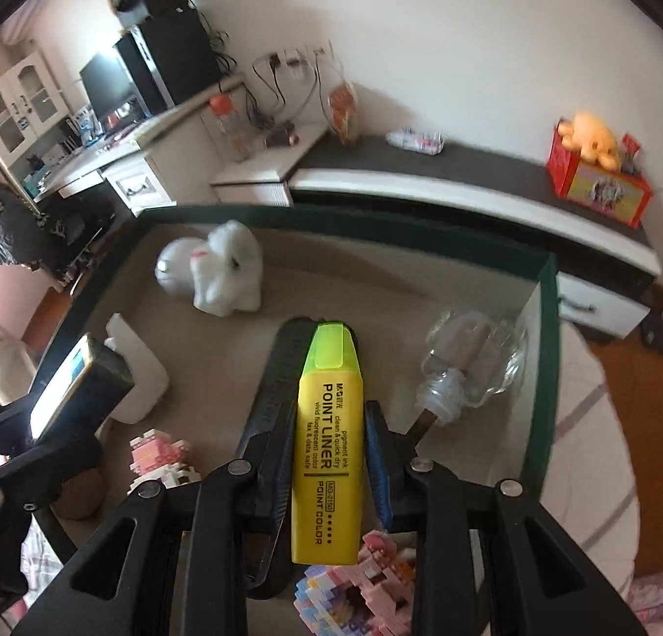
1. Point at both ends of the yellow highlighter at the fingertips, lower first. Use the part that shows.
(326, 565) and (331, 323)
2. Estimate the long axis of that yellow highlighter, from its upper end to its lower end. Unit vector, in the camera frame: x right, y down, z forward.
(-0.01, 0.80, -0.61)
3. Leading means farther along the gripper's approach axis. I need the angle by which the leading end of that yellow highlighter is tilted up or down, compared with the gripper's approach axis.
Up by 41°.
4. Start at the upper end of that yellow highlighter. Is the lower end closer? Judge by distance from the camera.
Yes.
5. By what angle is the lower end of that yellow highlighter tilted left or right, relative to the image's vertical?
Left by 1°.
